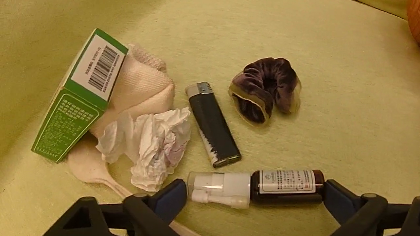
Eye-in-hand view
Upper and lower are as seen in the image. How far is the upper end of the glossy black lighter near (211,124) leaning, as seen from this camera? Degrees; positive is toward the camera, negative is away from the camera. -34
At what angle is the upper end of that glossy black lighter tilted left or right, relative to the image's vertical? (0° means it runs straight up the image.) Left by 20 deg
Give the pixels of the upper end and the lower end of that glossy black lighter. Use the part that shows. (196,82) and (227,166)
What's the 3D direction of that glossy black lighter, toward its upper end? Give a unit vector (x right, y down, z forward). x=-0.29, y=-0.78, z=0.56
